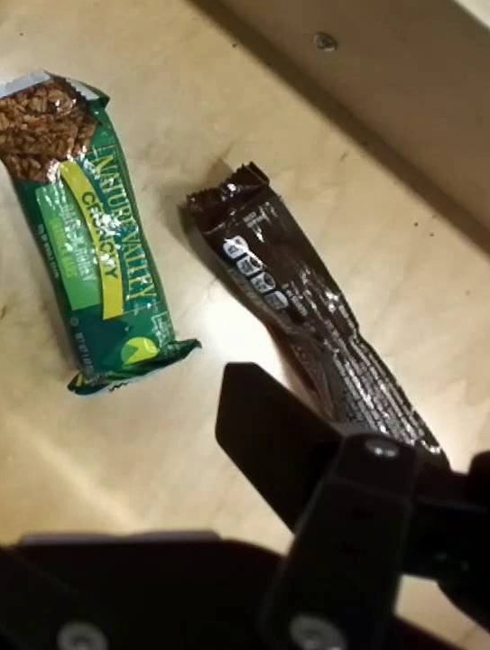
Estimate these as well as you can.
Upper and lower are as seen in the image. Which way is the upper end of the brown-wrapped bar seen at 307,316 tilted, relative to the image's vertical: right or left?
left

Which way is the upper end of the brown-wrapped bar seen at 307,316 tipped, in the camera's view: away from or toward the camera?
toward

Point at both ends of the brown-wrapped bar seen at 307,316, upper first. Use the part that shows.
212,181 and 417,471

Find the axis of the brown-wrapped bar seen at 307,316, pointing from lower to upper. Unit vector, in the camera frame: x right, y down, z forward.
[-0.52, -0.82, -0.23]

